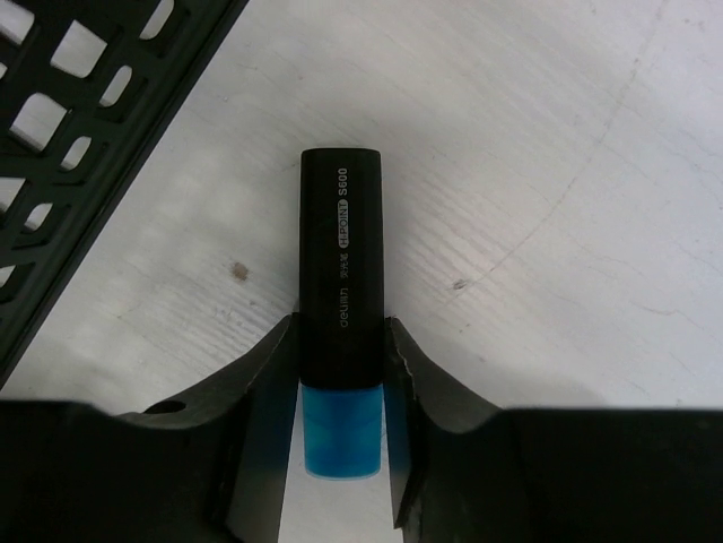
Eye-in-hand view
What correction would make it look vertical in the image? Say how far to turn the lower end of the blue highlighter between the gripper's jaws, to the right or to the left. Turn it to the right by 1 deg
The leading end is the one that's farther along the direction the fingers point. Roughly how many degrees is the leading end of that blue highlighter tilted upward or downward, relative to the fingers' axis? Upward by 45 deg
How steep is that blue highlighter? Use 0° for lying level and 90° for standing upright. 5 deg
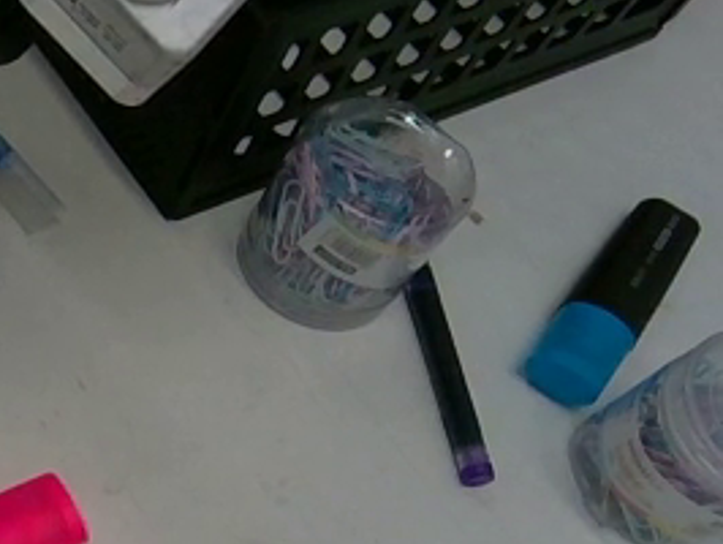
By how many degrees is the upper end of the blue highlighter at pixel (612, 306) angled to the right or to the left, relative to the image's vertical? To the right by 34 deg
